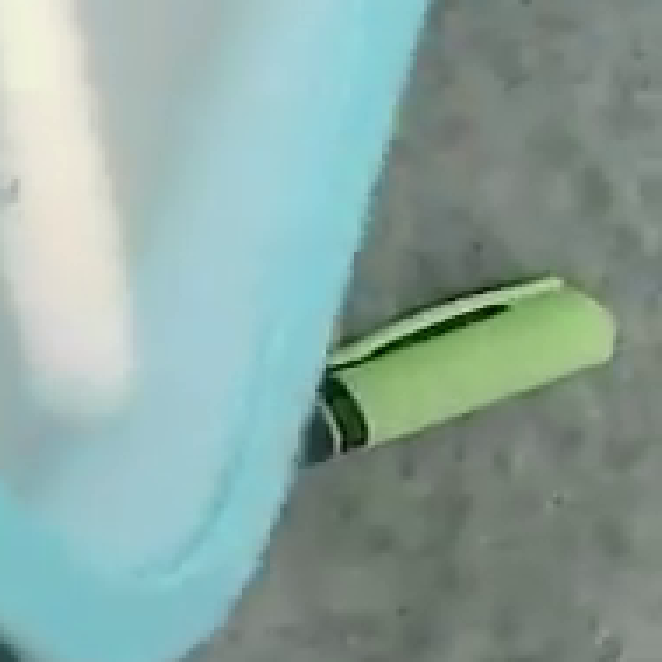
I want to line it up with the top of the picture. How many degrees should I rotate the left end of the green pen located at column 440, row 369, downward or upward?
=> Turn it 22° up
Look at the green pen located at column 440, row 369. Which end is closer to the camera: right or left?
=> Left
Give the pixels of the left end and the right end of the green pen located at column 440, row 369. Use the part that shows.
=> column 289, row 431 and column 602, row 303
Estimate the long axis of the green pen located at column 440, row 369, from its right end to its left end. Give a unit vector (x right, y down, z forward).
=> (-0.79, 0.36, -0.50)
